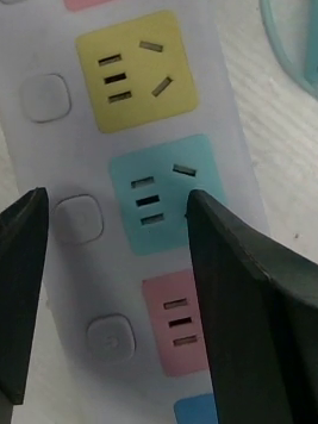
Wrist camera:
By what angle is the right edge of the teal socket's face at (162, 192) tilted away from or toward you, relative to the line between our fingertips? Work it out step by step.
Normal (right, down, forward): [-0.01, 0.12, -0.99]
Line between the fingertips: [1.00, 0.00, 0.08]
Result: 5° toward
